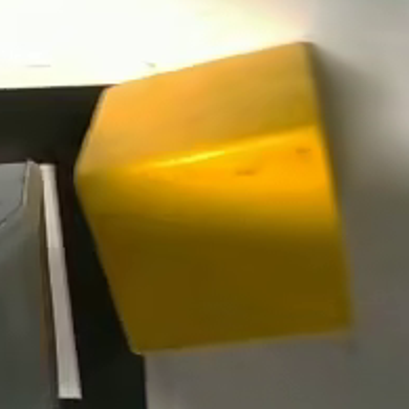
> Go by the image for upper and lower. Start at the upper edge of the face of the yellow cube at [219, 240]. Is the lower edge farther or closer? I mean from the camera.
Farther.
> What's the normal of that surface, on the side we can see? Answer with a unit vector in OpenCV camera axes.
x=-0.03, y=0.50, z=-0.87
